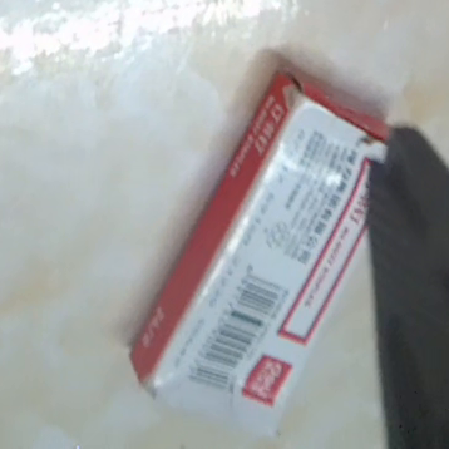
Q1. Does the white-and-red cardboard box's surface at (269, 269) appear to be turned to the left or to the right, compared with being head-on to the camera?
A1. Right

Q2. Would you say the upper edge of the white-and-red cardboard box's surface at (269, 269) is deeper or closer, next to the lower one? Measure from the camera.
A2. Closer

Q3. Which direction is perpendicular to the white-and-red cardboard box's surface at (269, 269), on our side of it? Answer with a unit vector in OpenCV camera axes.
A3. x=0.42, y=0.57, z=-0.70

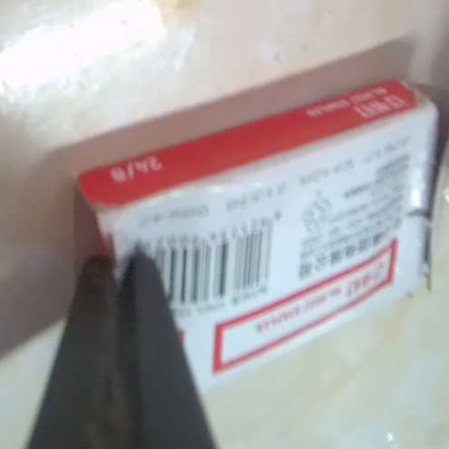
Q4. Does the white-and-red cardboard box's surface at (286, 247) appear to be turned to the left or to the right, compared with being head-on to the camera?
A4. Right

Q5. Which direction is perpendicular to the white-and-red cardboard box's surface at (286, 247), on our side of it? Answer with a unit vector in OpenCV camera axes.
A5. x=0.56, y=0.52, z=-0.65

